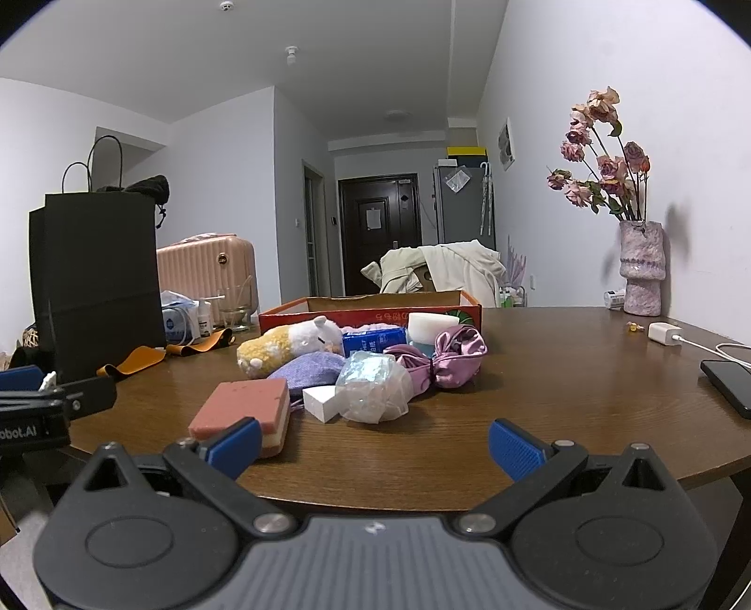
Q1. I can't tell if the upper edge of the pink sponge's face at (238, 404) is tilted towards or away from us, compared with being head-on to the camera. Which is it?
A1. away

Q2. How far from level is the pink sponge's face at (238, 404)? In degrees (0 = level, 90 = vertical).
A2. 1°

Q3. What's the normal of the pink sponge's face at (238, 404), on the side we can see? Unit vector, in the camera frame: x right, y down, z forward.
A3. [-0.06, -0.99, -0.15]

